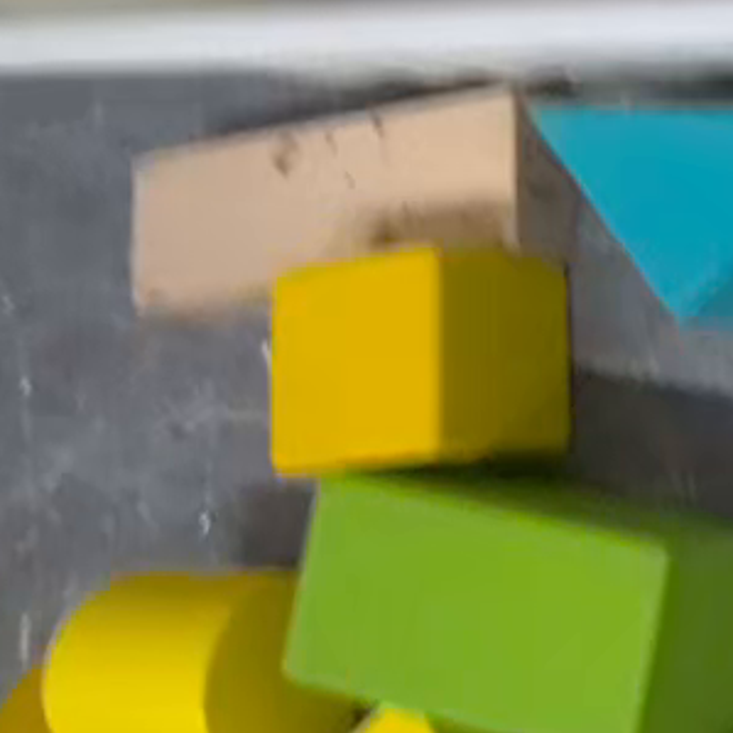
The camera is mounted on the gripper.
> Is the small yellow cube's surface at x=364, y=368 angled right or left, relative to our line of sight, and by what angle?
42 deg left
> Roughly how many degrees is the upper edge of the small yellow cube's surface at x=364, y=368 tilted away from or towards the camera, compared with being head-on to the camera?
6 deg away from the camera
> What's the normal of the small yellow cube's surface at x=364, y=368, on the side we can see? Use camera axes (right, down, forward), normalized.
[-0.67, -0.07, -0.74]
